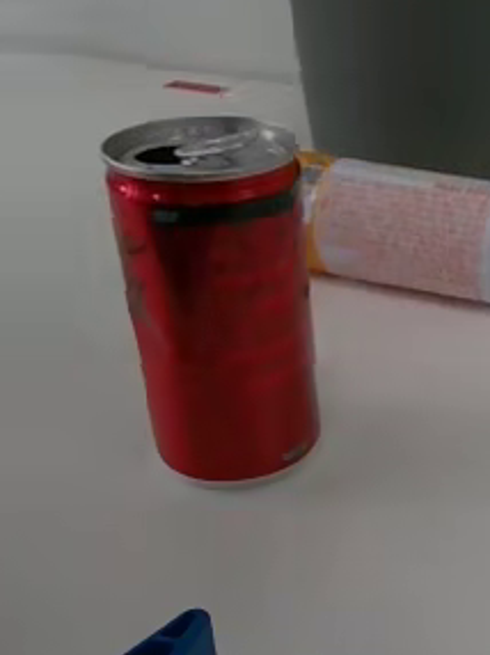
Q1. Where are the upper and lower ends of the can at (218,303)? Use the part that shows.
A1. (196,117) and (241,483)

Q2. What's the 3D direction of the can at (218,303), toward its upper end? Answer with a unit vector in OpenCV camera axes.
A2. [-0.08, -0.87, -0.48]

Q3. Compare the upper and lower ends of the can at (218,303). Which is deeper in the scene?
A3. the lower end

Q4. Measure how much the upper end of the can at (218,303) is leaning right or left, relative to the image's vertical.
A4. left by 7°

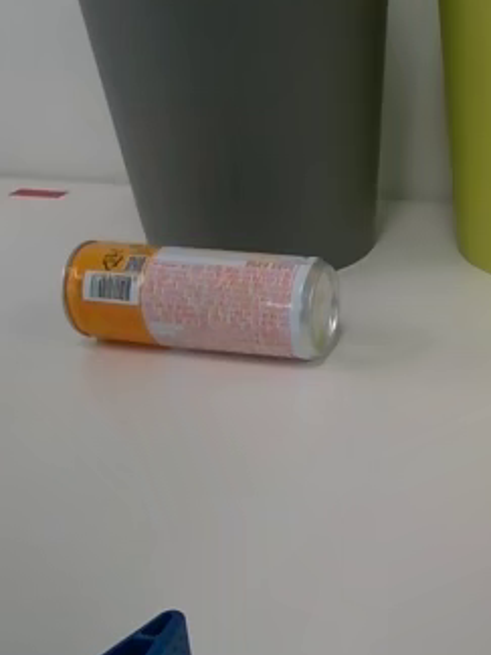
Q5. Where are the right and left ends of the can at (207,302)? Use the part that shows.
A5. (338,316) and (62,286)

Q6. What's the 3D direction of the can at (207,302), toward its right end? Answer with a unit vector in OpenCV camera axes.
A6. [0.91, 0.10, -0.41]

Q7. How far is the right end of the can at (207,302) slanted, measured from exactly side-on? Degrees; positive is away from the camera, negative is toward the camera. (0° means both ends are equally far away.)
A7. -27

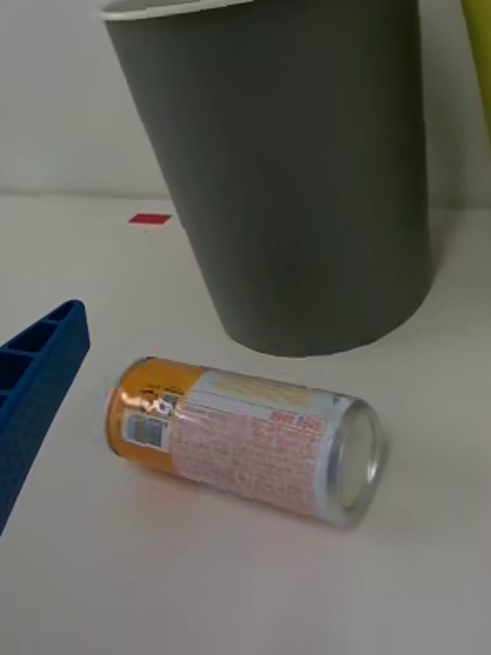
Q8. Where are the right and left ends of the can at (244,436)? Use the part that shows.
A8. (379,474) and (110,397)

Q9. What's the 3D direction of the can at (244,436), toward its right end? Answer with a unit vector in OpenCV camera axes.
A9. [0.82, 0.16, -0.55]

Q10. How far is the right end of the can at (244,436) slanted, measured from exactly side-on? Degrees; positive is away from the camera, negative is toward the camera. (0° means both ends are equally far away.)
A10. -33

